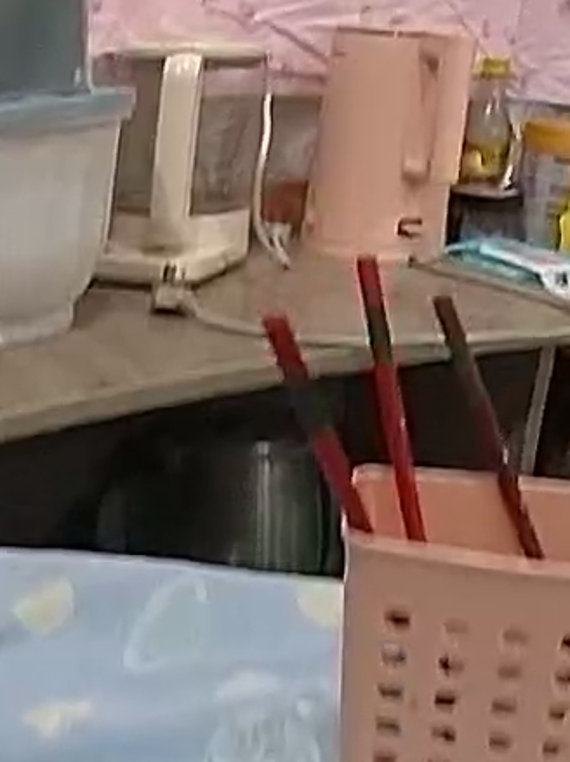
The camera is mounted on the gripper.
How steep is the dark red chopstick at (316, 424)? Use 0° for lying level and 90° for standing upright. 65°
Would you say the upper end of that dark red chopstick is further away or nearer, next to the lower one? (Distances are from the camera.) nearer
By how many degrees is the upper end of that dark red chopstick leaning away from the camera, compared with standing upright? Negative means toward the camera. -12
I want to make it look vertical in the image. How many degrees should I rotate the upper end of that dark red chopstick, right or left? turn it 23° right
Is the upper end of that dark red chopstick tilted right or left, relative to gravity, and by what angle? 22° left
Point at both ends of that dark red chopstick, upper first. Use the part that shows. (270, 314) and (363, 534)
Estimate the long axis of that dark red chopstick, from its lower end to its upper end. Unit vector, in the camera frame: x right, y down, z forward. (-0.35, -0.80, -0.48)
